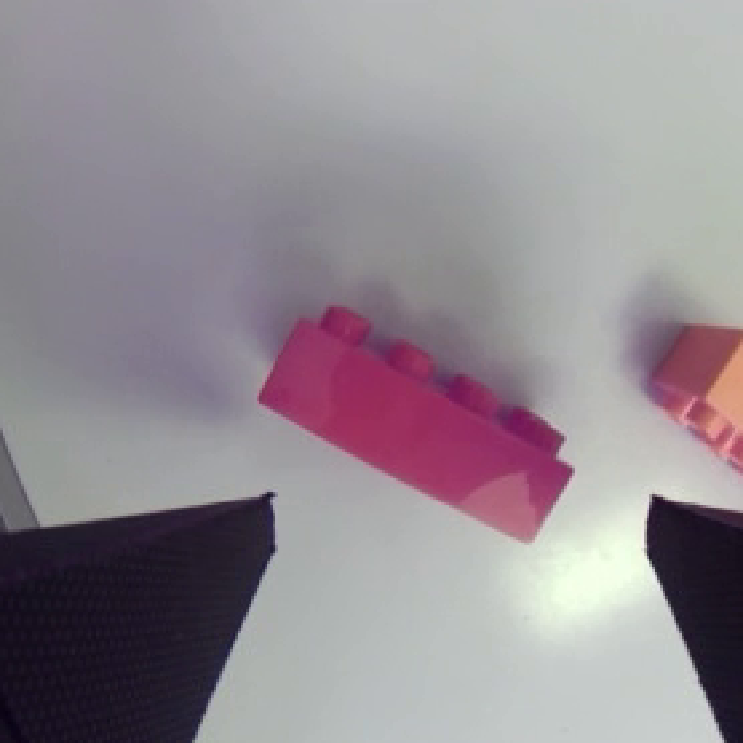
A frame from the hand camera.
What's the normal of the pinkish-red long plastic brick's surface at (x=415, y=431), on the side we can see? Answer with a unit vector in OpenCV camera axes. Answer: x=-0.06, y=0.10, z=-0.99
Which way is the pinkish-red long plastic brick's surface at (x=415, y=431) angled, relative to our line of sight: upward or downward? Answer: downward
